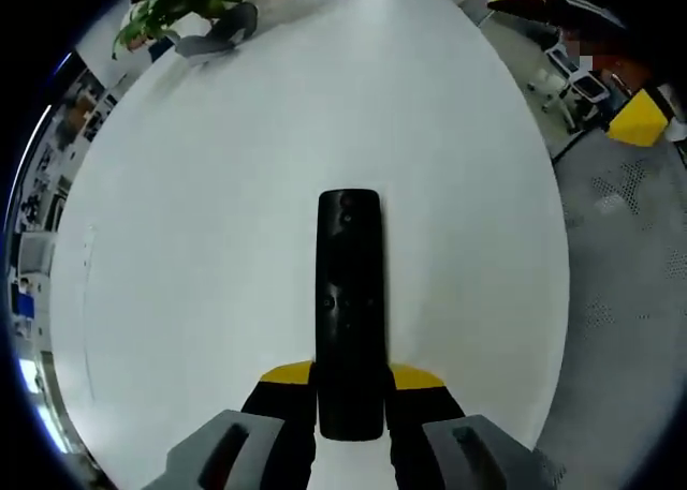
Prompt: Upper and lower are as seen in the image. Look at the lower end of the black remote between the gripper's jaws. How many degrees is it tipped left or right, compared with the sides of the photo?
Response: 0 degrees.

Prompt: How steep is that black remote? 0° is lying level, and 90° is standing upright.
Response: 2 degrees.

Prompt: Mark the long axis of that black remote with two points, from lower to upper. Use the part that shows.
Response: (350, 440) and (348, 189)

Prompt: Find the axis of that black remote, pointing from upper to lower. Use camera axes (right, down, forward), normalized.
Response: (0.00, 0.96, -0.29)

